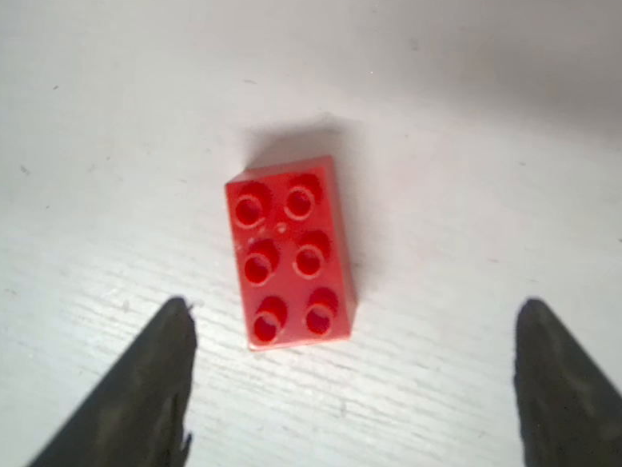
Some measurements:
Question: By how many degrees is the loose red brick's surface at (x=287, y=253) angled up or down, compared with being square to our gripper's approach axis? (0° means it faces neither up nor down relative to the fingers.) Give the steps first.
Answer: Normal (right, down, forward): (-0.16, 0.31, -0.94)
Fingers: (0.06, -0.73, 0.69)
Result: 28° up

